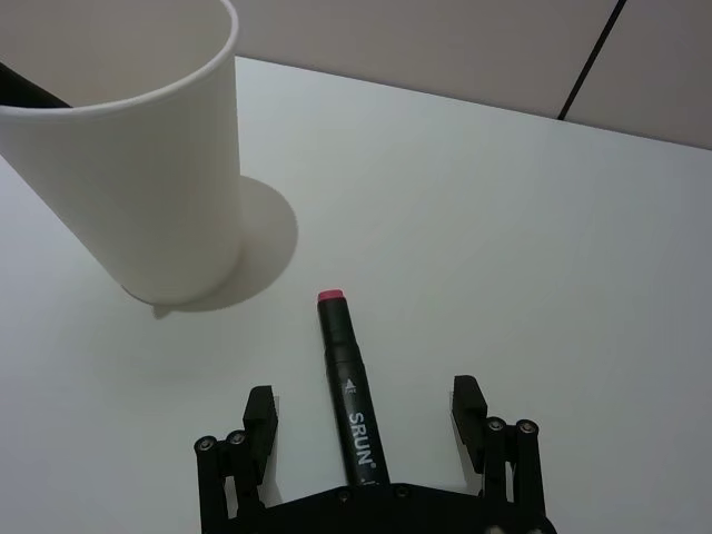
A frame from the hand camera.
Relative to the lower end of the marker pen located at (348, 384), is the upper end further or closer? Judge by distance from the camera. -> Further
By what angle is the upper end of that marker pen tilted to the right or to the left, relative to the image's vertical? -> 11° left
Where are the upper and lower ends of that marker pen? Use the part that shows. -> (329, 290) and (369, 487)
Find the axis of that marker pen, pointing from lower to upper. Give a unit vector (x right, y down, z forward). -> [-0.20, -0.79, 0.58]
